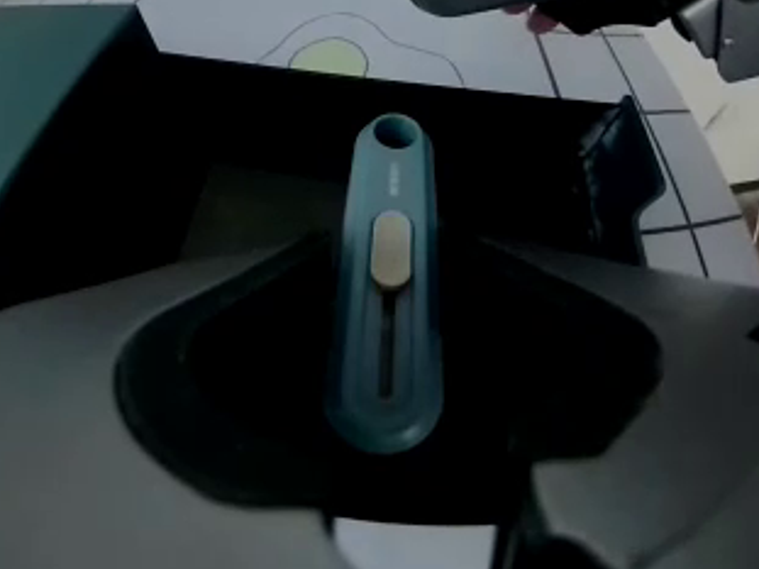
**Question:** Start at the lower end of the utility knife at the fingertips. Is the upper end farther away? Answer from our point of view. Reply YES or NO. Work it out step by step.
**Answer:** Ends: upper [386, 113]; lower [386, 453]
Axis, lower to upper (right, down, forward): x=0.01, y=-0.94, z=0.34
Result: YES

